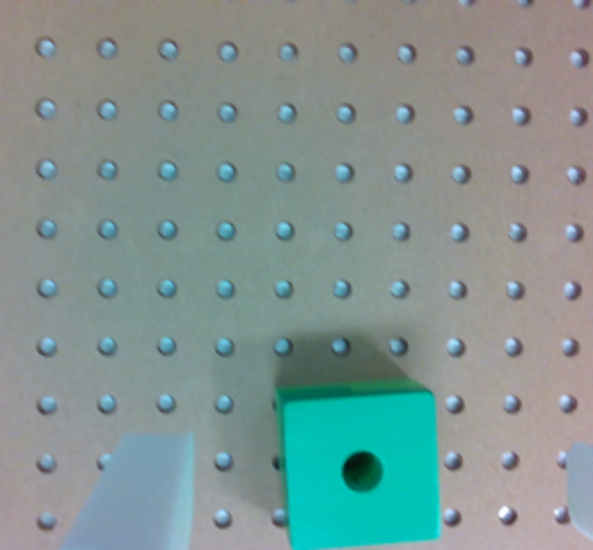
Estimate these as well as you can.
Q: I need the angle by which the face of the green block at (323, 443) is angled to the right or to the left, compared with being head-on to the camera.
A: 10 degrees right
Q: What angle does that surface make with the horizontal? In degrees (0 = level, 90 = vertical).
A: 1 degree
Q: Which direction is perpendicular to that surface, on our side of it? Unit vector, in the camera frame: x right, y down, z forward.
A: (0.14, 0.05, -0.99)
